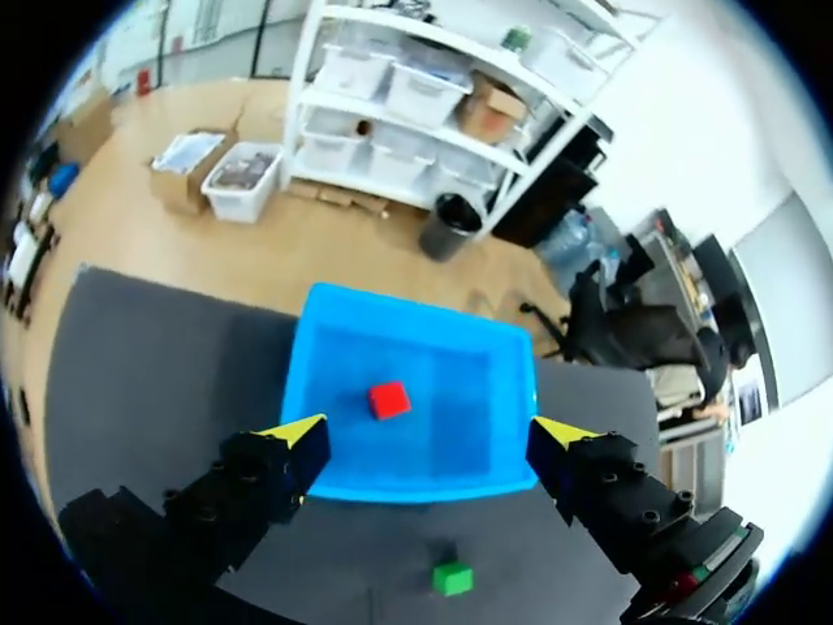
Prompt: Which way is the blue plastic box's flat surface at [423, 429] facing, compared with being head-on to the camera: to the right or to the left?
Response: to the right

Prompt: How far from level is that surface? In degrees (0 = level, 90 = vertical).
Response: 1°

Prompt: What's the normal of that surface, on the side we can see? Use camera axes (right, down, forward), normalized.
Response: (0.35, -0.40, -0.84)

